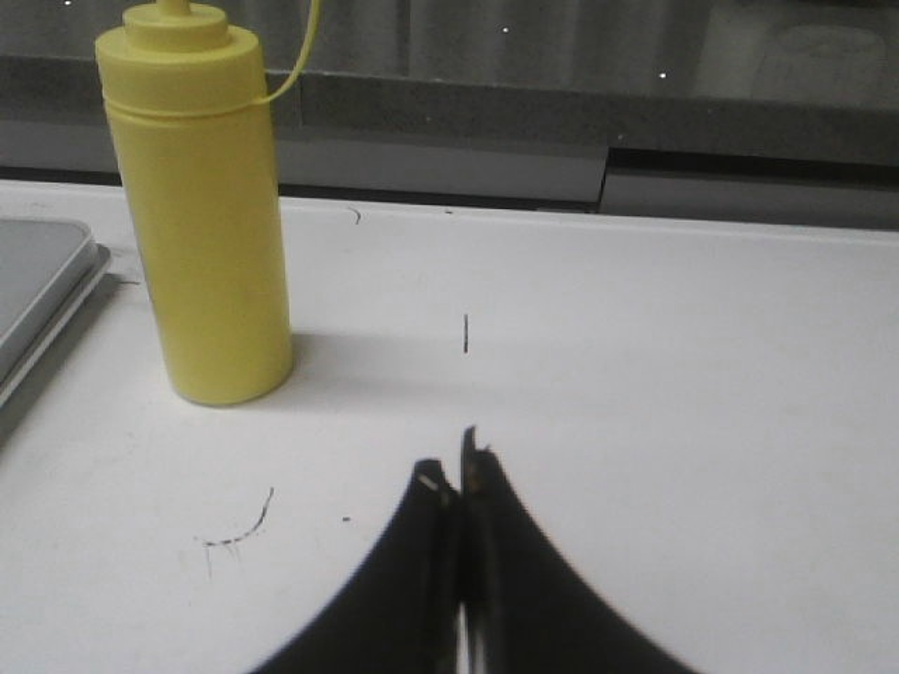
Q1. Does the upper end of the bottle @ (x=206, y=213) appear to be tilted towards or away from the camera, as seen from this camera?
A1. Towards.

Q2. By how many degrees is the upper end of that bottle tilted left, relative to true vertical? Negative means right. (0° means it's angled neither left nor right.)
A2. -1

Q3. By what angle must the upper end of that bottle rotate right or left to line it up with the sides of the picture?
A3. Turn it 9° right.

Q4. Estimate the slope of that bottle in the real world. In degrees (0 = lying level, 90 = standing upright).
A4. 89°.

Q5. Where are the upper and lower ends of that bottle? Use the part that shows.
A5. (x=174, y=0) and (x=234, y=403)

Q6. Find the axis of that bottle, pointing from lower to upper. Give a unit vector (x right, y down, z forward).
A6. [0.07, -0.81, -0.59]

